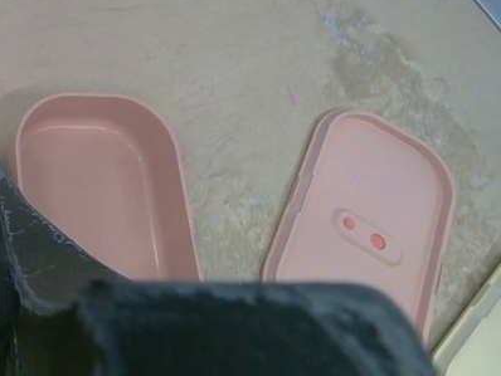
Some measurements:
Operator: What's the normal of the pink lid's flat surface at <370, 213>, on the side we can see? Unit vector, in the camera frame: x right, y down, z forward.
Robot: [0.52, -0.26, -0.81]
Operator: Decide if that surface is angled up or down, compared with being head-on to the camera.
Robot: Up.
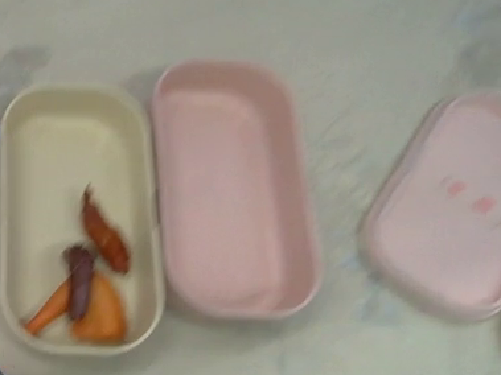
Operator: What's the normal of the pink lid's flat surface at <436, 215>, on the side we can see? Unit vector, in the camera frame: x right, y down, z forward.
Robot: [0.41, -0.41, -0.82]
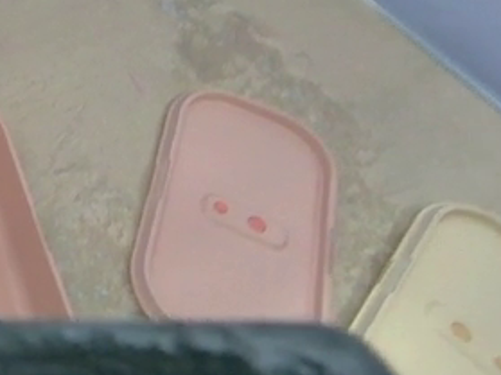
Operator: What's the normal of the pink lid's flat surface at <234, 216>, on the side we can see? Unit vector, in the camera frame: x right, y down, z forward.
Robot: [0.49, -0.50, -0.71]
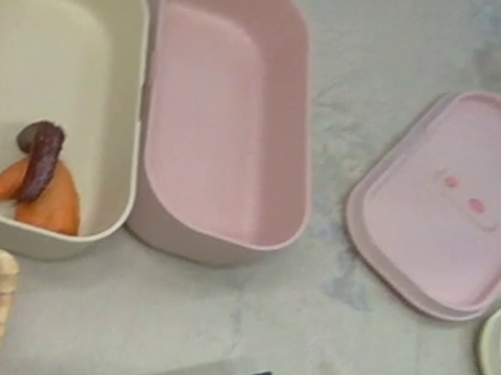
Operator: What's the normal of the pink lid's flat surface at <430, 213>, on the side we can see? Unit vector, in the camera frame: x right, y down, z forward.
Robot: [0.59, -0.39, -0.70]
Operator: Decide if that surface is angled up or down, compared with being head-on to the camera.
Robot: Up.
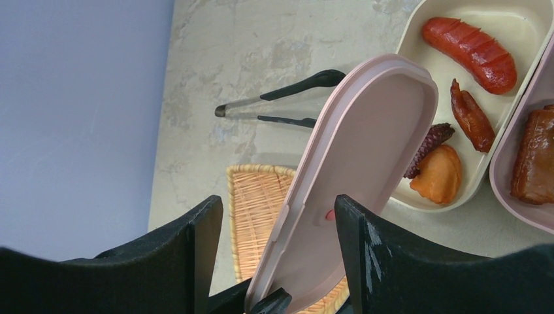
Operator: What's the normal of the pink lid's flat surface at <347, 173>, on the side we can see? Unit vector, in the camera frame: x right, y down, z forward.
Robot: [0.59, 0.45, -0.67]
